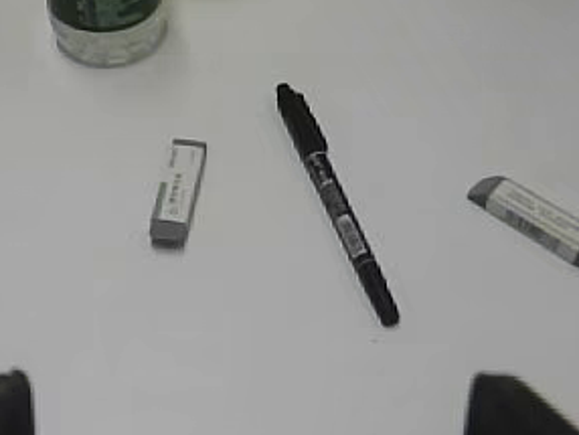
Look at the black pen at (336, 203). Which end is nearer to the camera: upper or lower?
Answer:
lower
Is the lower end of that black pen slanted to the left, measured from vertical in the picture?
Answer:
no
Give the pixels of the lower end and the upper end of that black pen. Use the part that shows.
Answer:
(392, 325) and (282, 84)
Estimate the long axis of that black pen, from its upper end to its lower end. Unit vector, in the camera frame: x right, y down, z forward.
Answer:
x=0.31, y=0.76, z=-0.57
